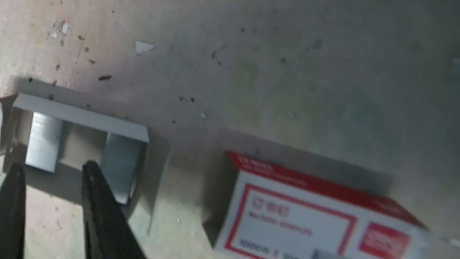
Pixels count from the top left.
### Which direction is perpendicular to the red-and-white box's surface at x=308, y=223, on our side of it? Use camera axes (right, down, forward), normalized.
(0.30, 0.43, -0.85)

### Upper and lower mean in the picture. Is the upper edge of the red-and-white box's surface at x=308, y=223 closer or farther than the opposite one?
closer

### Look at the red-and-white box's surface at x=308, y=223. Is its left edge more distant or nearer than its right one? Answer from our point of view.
nearer

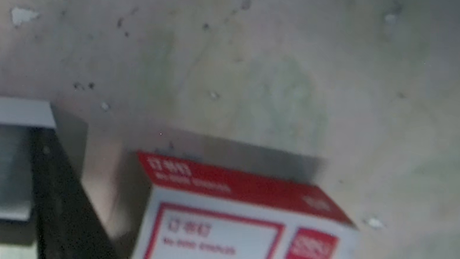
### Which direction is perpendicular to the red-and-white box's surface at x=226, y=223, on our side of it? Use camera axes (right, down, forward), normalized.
(0.50, 0.51, -0.70)

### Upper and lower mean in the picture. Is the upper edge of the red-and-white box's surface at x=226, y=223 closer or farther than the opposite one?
closer

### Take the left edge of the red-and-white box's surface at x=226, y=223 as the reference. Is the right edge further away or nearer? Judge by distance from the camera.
further away

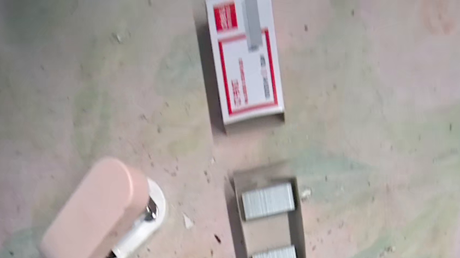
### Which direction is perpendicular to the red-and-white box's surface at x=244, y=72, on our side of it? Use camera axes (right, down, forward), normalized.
(-0.06, -0.39, -0.92)

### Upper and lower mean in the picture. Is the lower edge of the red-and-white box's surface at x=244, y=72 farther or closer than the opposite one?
closer

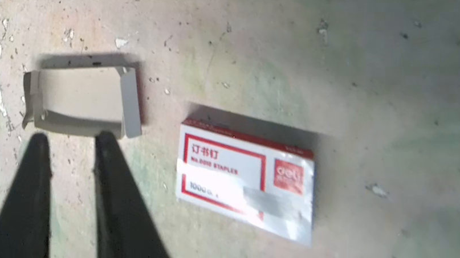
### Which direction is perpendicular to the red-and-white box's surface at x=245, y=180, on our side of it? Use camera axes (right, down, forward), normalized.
(-0.14, 0.27, -0.95)

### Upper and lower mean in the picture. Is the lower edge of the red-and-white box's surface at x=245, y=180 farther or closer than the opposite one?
farther

